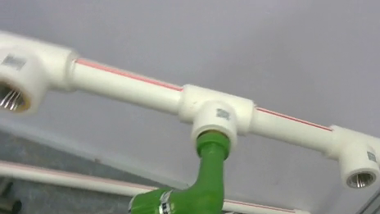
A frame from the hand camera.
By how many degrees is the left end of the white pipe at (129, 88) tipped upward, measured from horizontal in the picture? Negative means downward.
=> 15
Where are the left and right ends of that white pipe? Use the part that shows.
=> (71, 72) and (179, 101)
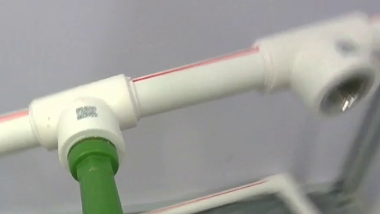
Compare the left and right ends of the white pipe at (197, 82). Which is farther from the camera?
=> the right end
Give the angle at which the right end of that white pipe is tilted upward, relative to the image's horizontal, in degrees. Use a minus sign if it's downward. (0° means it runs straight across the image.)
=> 15
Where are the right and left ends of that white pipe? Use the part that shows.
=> (264, 64) and (137, 99)
